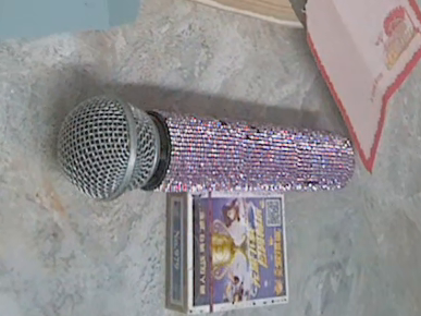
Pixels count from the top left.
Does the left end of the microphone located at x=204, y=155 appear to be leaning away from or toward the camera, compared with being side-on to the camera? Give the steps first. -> Ends: left x=55, y=146; right x=356, y=164
Axis, right to left (right, down, forward): (-0.72, -0.03, -0.70)
Result: toward the camera
